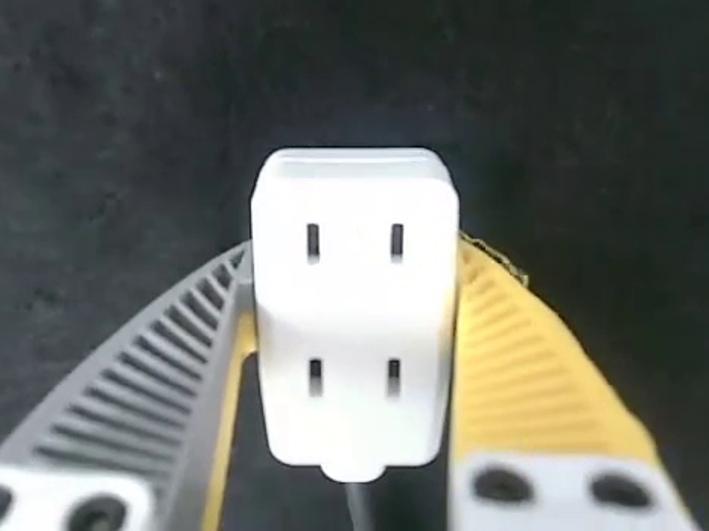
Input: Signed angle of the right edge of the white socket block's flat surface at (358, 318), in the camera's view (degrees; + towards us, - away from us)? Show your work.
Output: Normal (right, down, forward): x=0.01, y=0.41, z=-0.91
Result: -1
